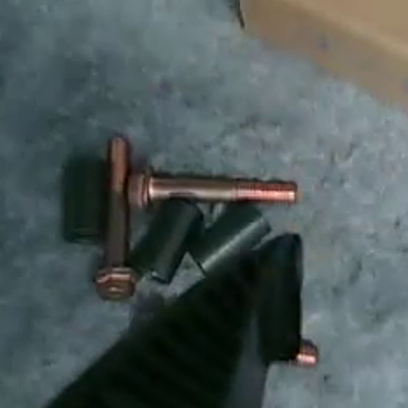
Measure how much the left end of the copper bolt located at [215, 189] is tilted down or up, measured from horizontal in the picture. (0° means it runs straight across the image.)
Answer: Up by 2°
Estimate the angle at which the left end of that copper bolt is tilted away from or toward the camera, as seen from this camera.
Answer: Away from the camera by 4°
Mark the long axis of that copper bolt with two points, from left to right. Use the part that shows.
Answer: [128, 186] and [298, 192]
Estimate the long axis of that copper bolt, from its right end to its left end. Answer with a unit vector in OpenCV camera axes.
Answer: (-1.00, -0.05, 0.08)
